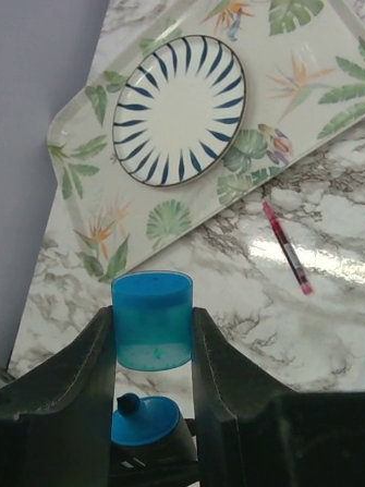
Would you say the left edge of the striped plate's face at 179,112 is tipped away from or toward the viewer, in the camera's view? away
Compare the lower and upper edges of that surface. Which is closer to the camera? lower
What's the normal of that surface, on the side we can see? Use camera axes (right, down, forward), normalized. x=-0.52, y=-0.16, z=-0.84
